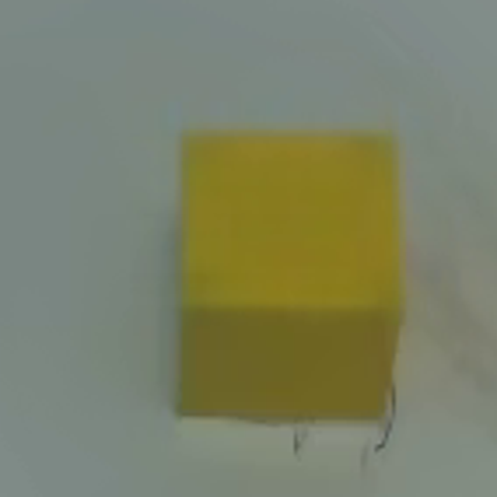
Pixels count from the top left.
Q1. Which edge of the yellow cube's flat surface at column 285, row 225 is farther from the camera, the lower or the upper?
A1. Upper

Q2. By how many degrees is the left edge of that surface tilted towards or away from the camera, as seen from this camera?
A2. Towards by 3 degrees

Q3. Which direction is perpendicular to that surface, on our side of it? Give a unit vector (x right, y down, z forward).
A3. [0.03, -0.57, -0.82]

